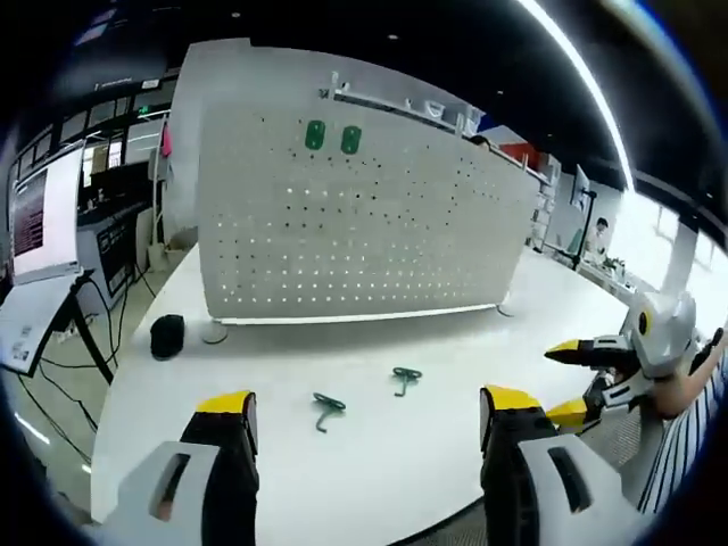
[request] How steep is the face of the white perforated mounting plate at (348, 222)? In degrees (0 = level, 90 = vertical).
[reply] 90 degrees
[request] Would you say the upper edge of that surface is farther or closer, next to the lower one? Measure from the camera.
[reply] closer
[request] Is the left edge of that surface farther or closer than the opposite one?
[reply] closer
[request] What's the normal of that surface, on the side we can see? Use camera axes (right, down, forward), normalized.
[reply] (0.31, 0.43, -0.85)
